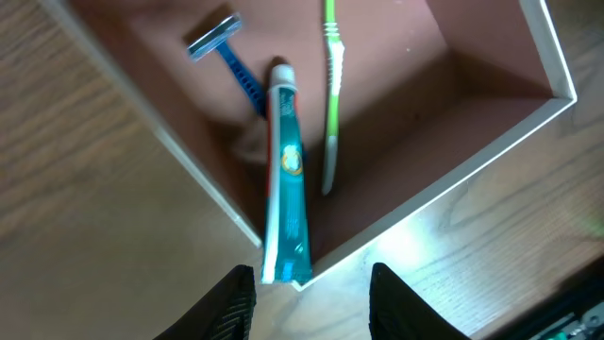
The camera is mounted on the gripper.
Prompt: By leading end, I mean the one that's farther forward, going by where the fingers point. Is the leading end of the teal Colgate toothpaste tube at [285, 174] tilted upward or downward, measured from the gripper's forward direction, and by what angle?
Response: upward by 43°

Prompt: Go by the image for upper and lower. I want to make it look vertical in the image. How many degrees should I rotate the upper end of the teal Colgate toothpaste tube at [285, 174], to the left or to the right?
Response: turn it to the right by 2°

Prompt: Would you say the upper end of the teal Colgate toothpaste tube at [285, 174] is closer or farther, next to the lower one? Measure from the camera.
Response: farther

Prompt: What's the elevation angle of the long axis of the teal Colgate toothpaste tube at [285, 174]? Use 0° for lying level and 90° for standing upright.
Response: 37°

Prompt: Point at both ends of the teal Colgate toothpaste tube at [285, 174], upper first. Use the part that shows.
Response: [282, 64] and [289, 284]

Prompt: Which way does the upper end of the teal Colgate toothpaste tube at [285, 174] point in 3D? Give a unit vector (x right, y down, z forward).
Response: [-0.05, -0.94, 0.35]

